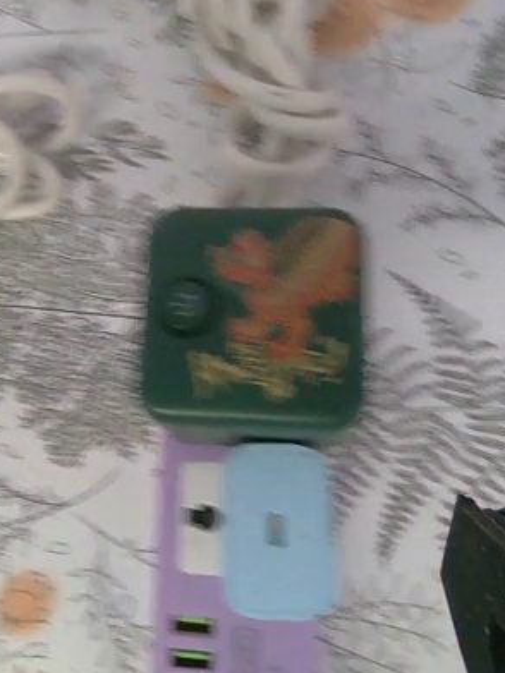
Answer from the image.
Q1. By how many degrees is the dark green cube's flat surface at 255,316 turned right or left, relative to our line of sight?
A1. 1° left

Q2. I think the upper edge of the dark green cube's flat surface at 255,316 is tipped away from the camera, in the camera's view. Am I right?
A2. yes

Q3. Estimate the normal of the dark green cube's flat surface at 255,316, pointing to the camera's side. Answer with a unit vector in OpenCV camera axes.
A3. [-0.02, -0.22, -0.98]

